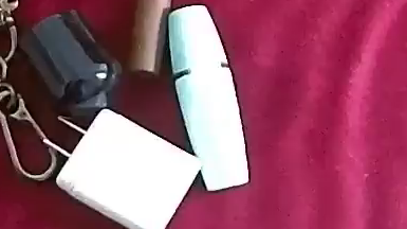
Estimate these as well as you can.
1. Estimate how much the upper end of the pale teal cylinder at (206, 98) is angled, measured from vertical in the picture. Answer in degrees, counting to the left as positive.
13
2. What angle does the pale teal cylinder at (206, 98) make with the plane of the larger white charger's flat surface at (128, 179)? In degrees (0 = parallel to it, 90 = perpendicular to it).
2°
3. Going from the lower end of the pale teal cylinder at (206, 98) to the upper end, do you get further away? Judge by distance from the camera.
yes
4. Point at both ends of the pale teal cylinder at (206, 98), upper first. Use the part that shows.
(185, 6) and (228, 189)
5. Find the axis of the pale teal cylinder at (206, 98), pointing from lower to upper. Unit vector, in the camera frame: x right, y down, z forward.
[-0.22, -0.97, 0.12]
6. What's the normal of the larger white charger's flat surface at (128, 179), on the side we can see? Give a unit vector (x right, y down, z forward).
[0.13, -0.19, -0.97]
